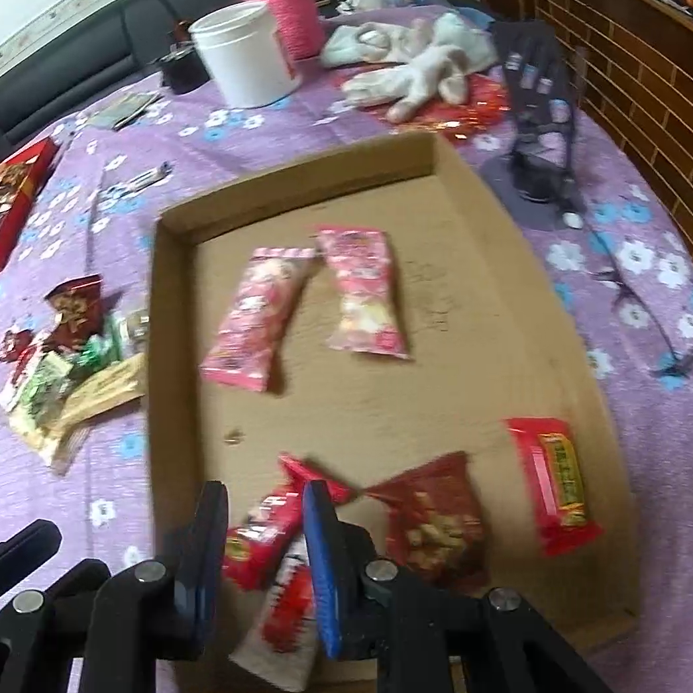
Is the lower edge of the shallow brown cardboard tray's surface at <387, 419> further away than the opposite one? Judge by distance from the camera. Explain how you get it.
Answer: Normal (right, down, forward): x=-0.14, y=-0.46, z=-0.88
Result: no
